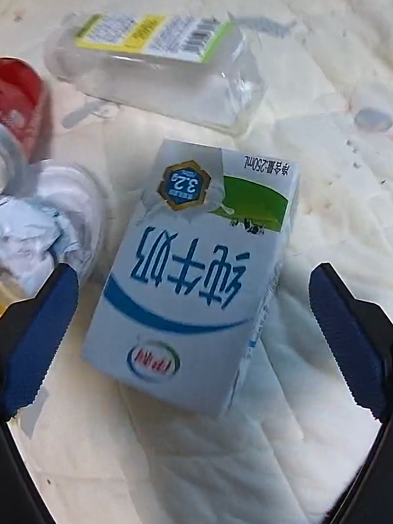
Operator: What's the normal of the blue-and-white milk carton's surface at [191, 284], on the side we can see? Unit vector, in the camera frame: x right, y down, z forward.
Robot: x=-0.26, y=-0.21, z=-0.94
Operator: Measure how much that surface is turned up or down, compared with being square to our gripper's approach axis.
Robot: 41 degrees up
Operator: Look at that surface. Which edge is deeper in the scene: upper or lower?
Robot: upper
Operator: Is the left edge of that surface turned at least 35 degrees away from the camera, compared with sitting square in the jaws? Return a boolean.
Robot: false
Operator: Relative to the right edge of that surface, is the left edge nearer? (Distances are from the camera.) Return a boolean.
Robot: false
